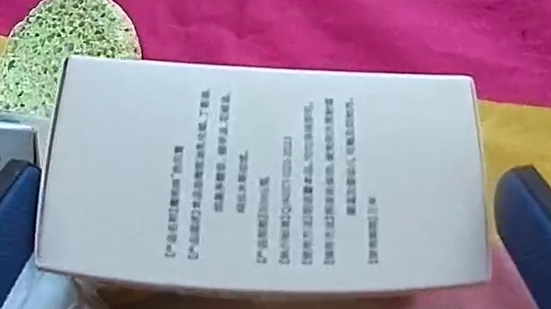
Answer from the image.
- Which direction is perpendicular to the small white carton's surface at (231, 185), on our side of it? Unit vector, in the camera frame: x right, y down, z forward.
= (0.04, -0.26, -0.96)
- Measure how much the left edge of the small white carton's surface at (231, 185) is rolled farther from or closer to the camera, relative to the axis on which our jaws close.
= Closer by 2 deg
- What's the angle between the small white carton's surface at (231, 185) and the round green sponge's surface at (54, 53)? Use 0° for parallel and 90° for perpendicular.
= 24 deg
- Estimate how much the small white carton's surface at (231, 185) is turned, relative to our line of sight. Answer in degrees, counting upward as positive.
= 12
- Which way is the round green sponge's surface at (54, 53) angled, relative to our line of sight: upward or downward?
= Up
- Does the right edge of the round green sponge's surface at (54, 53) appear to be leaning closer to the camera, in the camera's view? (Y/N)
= Y
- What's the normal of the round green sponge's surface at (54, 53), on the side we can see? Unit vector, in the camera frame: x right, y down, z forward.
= (-0.36, -0.23, -0.90)
